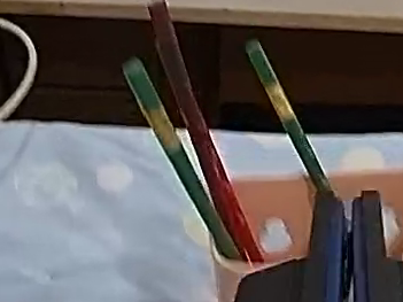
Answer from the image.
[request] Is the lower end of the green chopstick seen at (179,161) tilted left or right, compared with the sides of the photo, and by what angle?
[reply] right by 28 degrees
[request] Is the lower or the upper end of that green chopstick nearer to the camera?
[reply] the upper end
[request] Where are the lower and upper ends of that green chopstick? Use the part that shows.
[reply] (234,261) and (128,59)
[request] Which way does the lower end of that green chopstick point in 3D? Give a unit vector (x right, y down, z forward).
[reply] x=0.35, y=0.73, z=0.59
